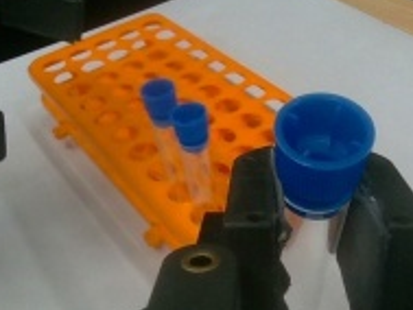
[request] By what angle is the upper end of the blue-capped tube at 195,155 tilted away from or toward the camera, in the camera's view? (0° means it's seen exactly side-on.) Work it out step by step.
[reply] Ends: upper 188,103; lower 202,206
Axis, lower to upper (right, down, forward): [-0.07, -0.67, -0.74]
Result: 48 degrees toward the camera
